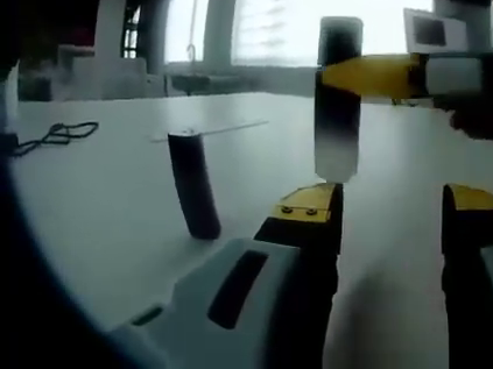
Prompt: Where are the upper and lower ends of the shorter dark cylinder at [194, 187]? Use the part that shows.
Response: [185, 133] and [209, 240]

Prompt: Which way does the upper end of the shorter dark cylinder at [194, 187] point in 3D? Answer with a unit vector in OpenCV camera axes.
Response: (-0.10, -0.91, -0.41)

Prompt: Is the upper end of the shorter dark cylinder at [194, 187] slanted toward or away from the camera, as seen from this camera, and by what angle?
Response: toward the camera by 25°

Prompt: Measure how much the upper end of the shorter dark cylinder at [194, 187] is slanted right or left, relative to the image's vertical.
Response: left by 13°

